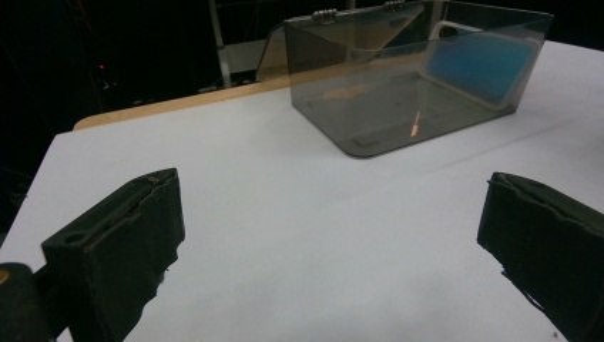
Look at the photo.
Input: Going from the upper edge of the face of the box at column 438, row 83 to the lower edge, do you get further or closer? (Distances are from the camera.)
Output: further
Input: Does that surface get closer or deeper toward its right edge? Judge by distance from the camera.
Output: deeper
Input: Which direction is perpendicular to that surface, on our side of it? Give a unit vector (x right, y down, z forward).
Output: [0.41, 0.52, -0.75]
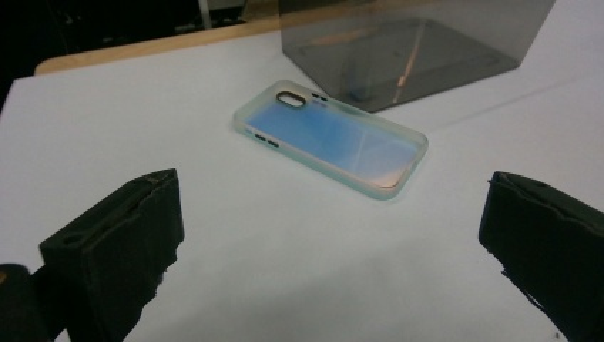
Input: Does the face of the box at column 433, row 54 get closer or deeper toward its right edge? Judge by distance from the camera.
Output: deeper
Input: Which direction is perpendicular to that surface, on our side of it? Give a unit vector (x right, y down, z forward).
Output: [0.43, 0.65, -0.63]
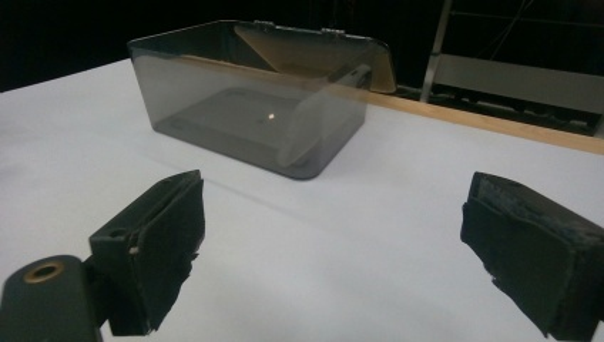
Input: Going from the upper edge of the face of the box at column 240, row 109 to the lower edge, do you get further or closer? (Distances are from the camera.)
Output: further
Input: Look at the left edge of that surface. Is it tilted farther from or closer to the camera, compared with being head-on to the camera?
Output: farther
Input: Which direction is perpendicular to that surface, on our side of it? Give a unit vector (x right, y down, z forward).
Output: [-0.46, 0.52, -0.72]
